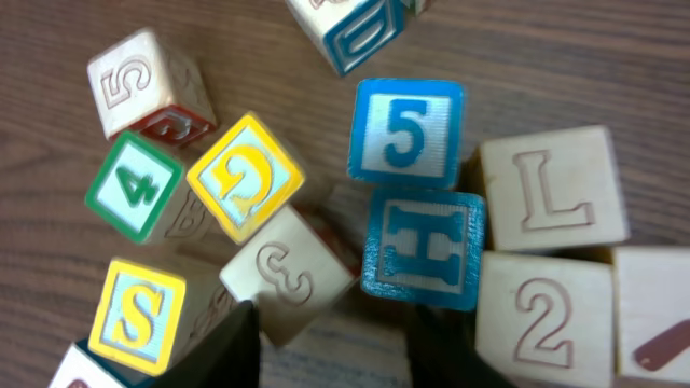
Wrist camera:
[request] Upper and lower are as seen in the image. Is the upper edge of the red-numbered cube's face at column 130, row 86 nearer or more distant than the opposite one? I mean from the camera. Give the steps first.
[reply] Normal (right, down, forward): (-0.20, -0.10, -0.97)
Result: more distant
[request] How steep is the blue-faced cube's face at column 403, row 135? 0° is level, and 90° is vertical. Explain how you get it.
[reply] Normal (right, down, forward): (-0.24, -0.12, -0.96)
Up: (-0.21, -0.12, -0.97)
Result: 2°
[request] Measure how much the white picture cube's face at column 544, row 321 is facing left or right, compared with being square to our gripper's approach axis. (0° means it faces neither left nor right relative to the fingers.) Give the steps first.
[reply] Normal (right, down, forward): (-0.20, -0.12, -0.97)
Fingers: (0.00, -0.42, 0.91)
Result: left by 14°
